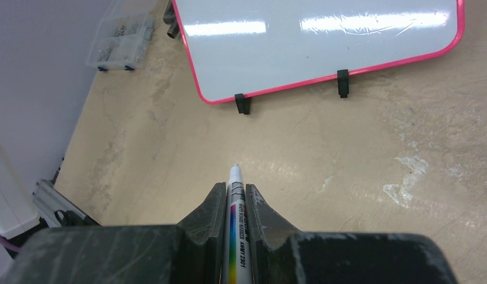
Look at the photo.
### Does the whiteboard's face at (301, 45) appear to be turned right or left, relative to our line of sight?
Left

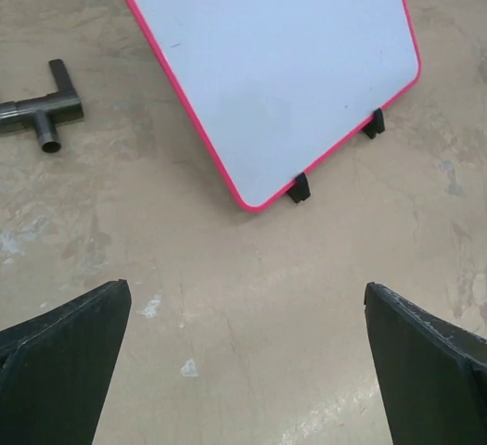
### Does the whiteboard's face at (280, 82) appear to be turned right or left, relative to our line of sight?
Right

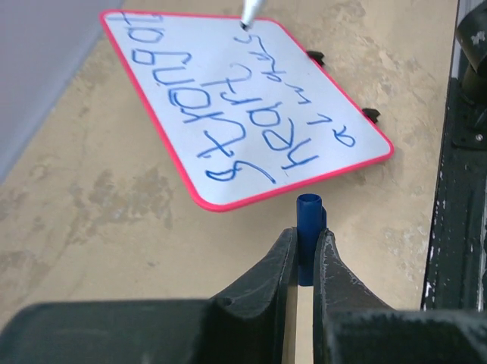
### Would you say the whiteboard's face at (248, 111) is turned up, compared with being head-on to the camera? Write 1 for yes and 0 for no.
1

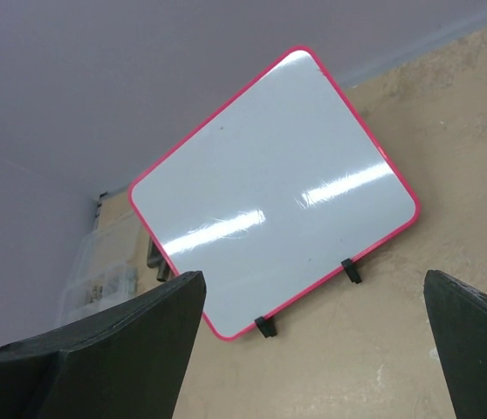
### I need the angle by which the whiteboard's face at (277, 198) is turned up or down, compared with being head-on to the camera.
Down by 3°

